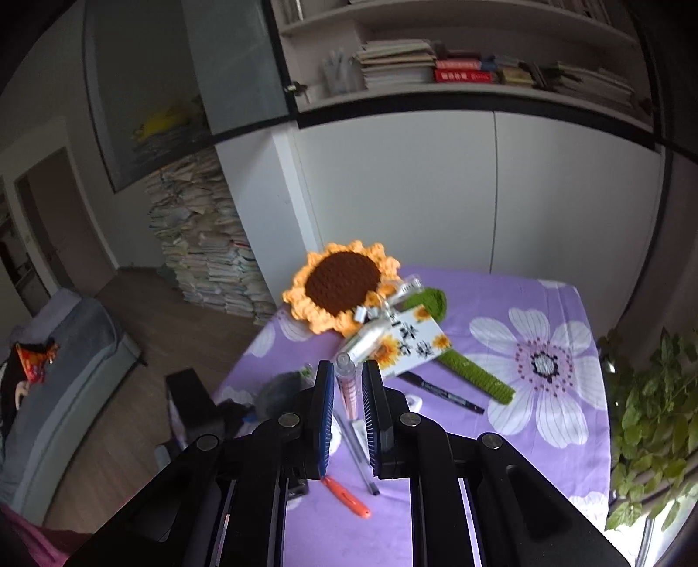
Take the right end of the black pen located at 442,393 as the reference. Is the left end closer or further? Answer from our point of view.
Further
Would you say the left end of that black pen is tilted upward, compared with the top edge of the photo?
Yes
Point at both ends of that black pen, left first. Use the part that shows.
400,373 and 484,412
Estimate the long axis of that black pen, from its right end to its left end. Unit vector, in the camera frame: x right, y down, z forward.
(-0.76, -0.27, 0.60)
